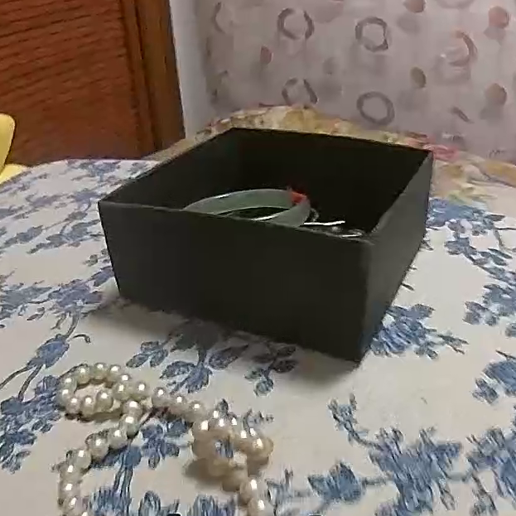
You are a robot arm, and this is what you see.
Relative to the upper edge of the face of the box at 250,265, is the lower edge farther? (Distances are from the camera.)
yes
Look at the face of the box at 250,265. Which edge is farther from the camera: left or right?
the left edge
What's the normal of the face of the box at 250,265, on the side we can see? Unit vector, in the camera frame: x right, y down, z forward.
[-0.46, 0.48, -0.75]
